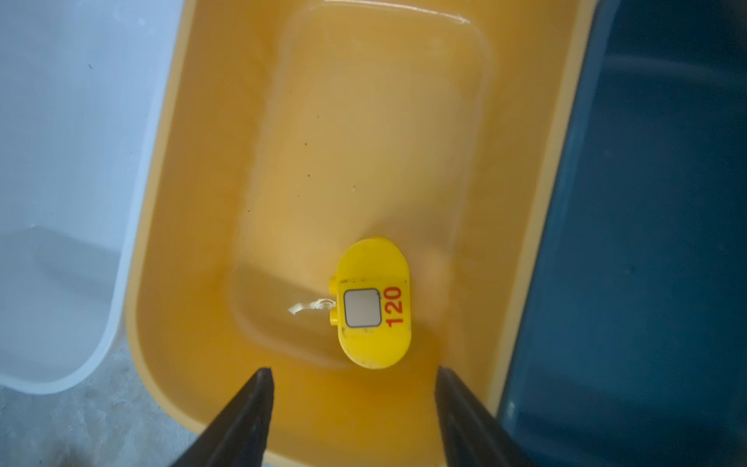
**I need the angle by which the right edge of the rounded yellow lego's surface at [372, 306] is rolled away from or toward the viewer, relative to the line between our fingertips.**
8° toward

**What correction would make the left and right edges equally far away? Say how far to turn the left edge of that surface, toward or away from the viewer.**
turn it 4° toward the viewer

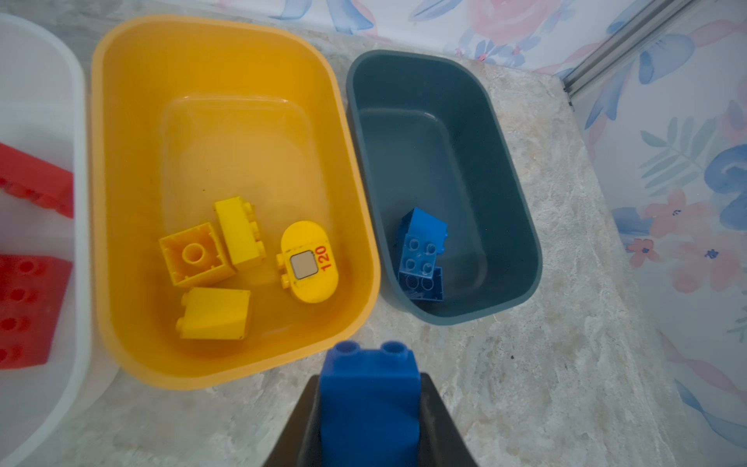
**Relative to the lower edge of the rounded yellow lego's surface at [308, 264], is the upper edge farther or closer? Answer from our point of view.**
farther

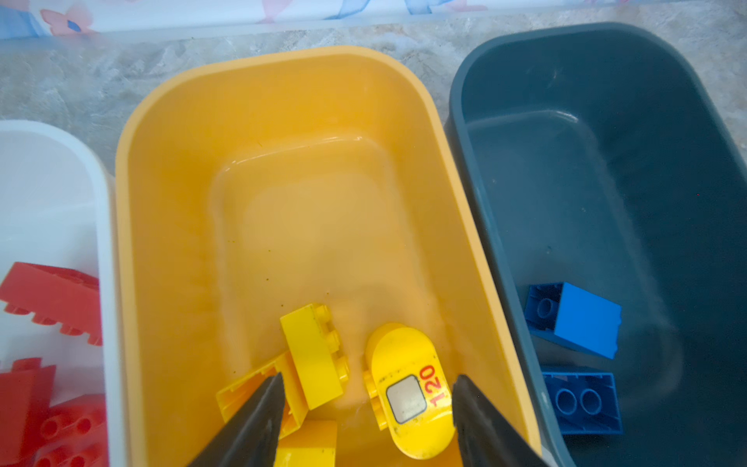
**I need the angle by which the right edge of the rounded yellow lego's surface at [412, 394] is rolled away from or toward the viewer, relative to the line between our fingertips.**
4° away

